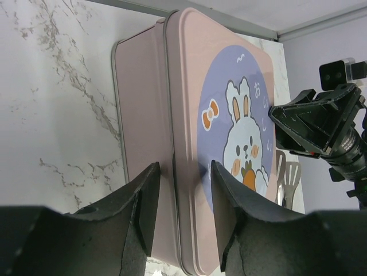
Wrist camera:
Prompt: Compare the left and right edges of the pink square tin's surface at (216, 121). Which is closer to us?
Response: Left.

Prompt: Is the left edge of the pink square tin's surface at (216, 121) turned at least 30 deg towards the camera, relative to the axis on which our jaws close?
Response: Yes.

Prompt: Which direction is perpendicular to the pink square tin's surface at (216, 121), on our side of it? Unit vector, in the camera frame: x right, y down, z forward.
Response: (0.78, 0.01, -0.62)

